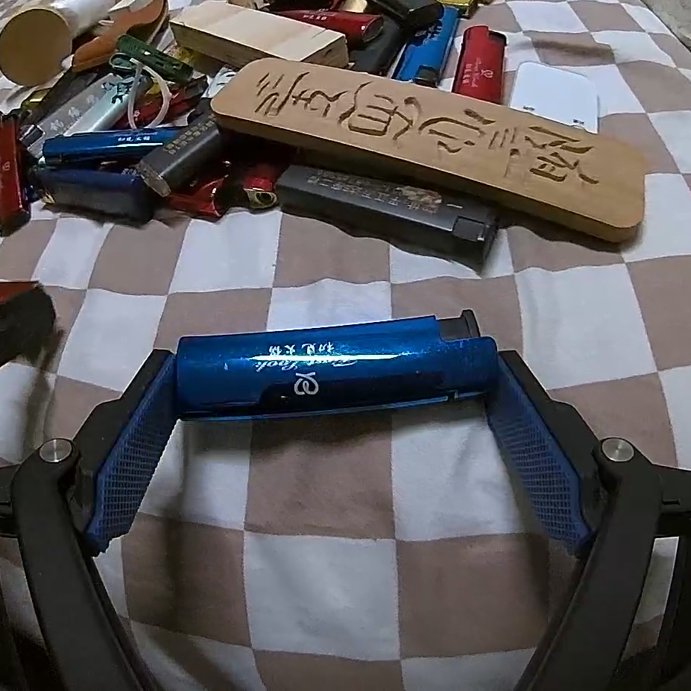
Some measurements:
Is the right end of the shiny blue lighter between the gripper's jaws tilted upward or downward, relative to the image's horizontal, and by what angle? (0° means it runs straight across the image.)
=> 6° upward.
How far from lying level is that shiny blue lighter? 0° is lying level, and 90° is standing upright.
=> 6°.
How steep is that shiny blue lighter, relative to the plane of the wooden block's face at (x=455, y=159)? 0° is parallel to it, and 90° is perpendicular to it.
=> 3°.
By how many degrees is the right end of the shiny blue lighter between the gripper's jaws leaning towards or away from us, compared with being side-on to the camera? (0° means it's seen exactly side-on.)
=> 2° towards us.
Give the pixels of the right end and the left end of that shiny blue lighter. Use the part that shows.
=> (x=496, y=349) and (x=174, y=382)
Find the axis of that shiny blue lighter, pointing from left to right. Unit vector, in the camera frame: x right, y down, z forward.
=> x=0.99, y=-0.11, z=-0.01
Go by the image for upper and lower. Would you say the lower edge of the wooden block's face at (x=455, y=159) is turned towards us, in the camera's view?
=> Yes.
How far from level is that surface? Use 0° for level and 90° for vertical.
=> 4°.
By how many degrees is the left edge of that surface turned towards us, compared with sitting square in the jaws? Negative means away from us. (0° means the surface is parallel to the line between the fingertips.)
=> -6
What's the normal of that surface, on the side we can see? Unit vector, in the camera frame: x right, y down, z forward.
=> x=-0.09, y=-0.36, z=-0.93
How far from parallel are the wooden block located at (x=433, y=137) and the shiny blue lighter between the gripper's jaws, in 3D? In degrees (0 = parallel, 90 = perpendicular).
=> 31°.
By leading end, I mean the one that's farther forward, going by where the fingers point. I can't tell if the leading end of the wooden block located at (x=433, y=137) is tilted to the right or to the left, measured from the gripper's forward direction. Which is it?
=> To the left.
